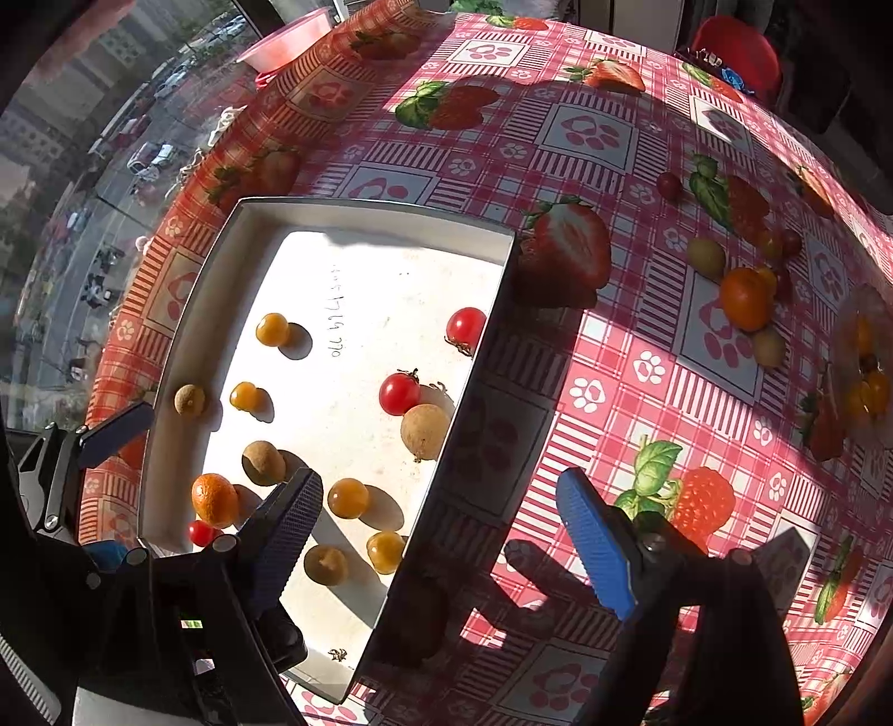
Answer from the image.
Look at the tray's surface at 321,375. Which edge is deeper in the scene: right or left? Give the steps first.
Normal (right, down, forward): (-0.16, -0.21, -0.97)
Result: Left.
